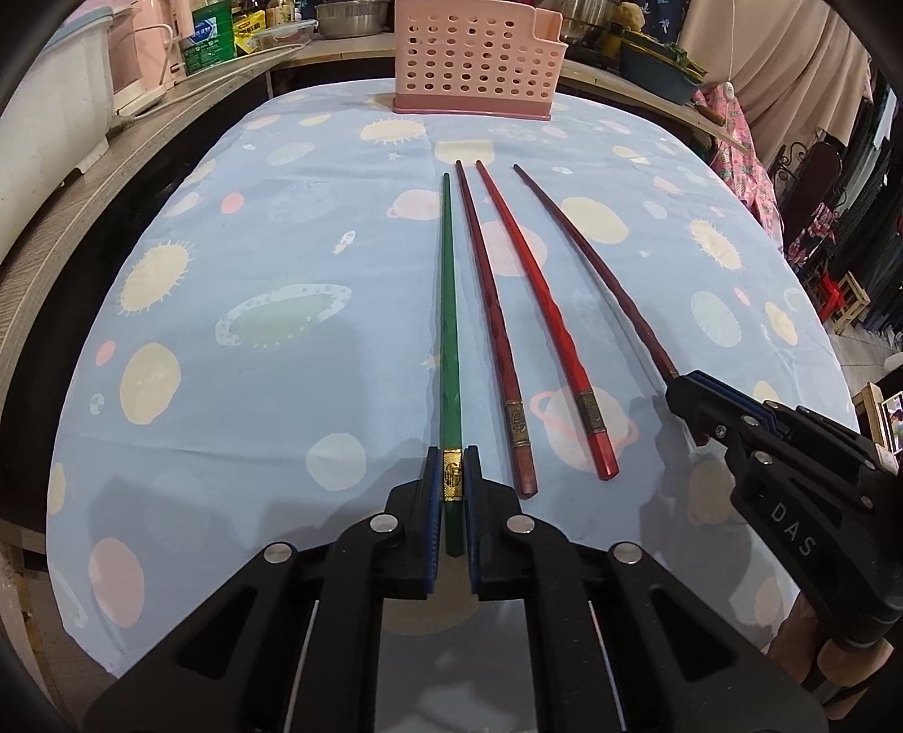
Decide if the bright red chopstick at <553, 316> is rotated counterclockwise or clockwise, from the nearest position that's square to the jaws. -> counterclockwise
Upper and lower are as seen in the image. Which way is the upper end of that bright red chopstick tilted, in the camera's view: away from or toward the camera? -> away
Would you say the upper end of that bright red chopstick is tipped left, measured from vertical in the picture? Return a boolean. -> true
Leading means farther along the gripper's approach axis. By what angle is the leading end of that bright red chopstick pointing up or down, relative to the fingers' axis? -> up by 47 degrees
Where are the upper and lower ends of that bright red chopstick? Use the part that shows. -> <477, 161> and <611, 479>
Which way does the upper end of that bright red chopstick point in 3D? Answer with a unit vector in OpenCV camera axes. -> [-0.19, -0.87, 0.46]
